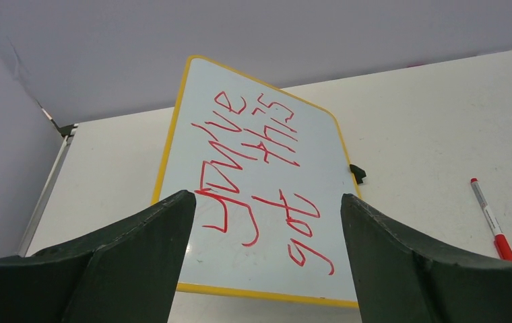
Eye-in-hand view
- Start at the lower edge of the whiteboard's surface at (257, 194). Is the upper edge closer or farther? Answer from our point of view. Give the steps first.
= Normal (right, down, forward): (0.44, -0.61, -0.66)
Result: farther
